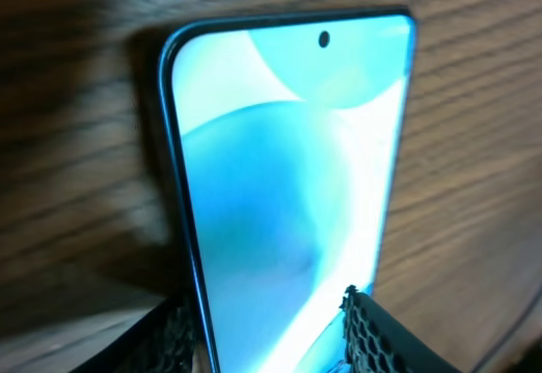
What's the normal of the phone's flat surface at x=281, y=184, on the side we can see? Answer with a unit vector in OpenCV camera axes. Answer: x=0.49, y=0.40, z=-0.77
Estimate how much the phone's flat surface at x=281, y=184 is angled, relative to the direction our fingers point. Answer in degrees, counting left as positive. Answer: -30
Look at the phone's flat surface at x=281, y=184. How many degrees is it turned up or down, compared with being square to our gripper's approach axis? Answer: 1 degree down.
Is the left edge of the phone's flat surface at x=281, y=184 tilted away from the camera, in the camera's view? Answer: No.
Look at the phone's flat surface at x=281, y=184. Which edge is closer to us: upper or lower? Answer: The upper edge.
